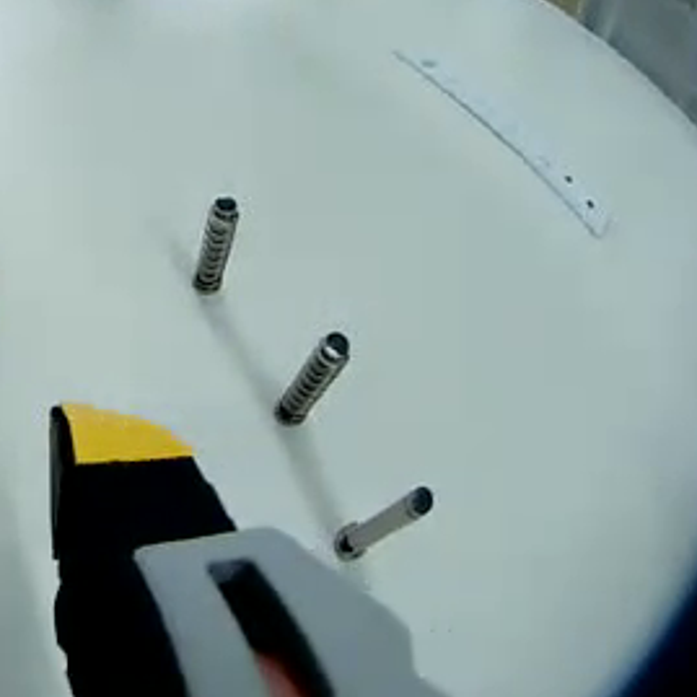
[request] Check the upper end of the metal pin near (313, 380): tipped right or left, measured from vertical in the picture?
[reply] Right
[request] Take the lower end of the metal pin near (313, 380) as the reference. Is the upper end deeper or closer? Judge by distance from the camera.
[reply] Closer
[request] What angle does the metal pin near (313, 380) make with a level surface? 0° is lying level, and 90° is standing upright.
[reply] 89°
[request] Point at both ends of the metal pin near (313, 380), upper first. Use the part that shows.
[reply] (344, 335) and (281, 423)
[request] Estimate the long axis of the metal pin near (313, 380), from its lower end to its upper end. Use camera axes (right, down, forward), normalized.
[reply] (0.39, -0.53, -0.75)
